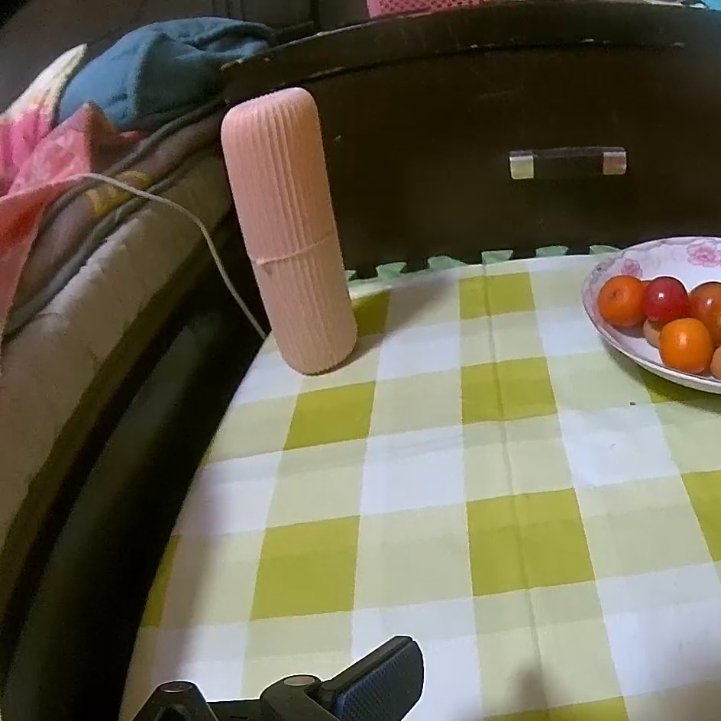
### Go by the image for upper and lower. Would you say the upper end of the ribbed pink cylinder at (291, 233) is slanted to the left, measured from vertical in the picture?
yes

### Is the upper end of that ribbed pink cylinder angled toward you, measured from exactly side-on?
yes

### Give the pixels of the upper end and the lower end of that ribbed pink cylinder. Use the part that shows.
(268, 93) and (327, 372)

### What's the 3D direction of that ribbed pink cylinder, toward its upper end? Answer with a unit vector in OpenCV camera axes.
[-0.22, -0.81, -0.55]

